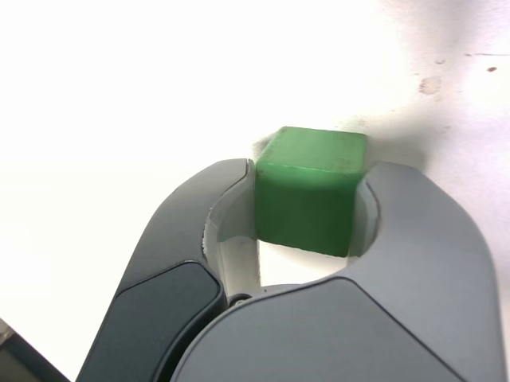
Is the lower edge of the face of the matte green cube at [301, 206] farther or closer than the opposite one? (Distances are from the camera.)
farther

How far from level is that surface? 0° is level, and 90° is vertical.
9 deg

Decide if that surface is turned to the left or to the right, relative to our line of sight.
to the left

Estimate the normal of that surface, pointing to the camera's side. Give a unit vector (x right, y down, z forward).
(-0.33, 0.36, -0.87)

